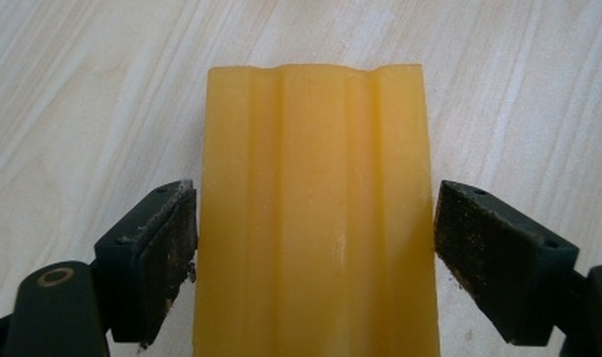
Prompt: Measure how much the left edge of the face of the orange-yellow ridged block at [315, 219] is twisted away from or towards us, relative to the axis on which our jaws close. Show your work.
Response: Normal (right, down, forward): [-0.02, -0.15, -0.99]
Line between the fingertips: [1.00, 0.00, 0.04]
Result: away by 4 degrees

